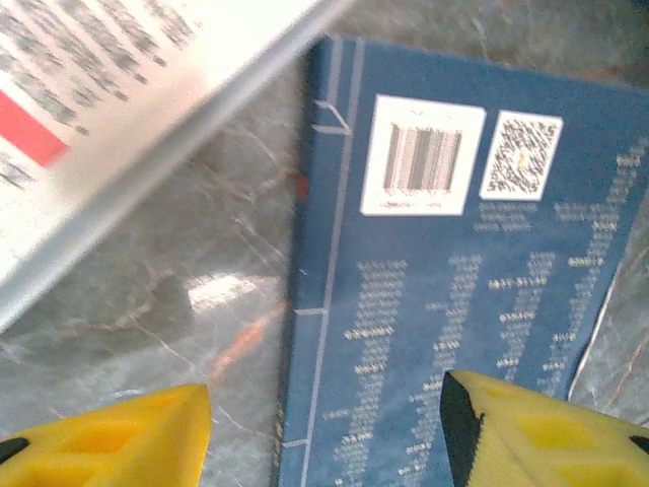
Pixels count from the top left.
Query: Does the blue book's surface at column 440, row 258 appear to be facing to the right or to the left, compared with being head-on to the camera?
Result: to the right
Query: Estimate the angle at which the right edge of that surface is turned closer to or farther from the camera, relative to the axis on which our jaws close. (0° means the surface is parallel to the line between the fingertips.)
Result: 21° farther from the camera
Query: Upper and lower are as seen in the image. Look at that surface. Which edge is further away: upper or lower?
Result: the lower edge
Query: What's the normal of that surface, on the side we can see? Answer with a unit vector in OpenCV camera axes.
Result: [0.36, 0.35, -0.87]
